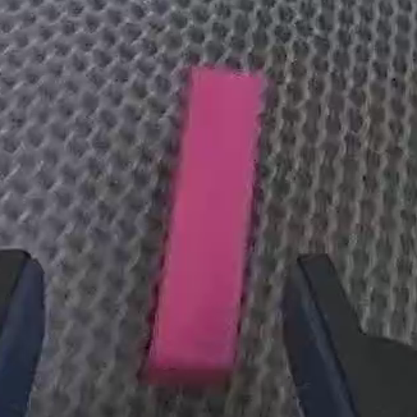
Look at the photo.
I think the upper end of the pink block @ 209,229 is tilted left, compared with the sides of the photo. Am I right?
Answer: No.
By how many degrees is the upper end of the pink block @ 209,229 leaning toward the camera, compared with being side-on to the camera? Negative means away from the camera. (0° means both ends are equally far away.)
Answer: -20
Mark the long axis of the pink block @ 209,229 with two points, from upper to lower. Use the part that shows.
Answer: 233,70 and 184,388
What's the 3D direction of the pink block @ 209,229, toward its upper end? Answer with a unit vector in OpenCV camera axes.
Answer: [0.14, -0.92, 0.36]
